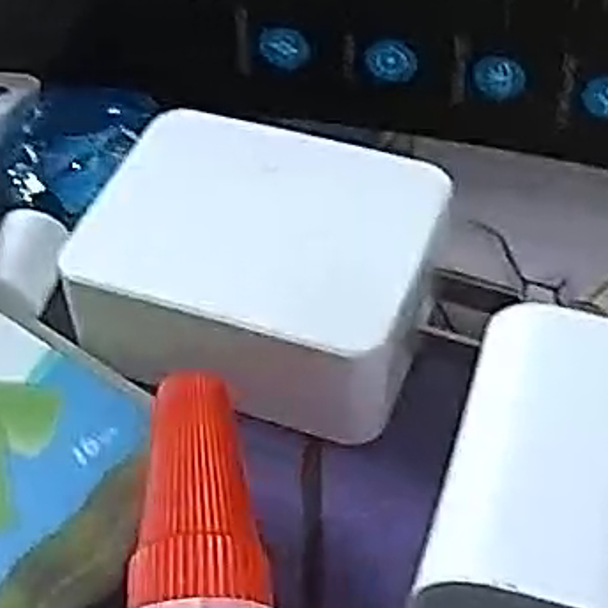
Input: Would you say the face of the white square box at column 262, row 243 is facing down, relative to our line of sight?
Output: Nope
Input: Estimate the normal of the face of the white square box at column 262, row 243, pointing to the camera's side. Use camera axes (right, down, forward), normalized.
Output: (-0.02, -0.66, -0.76)
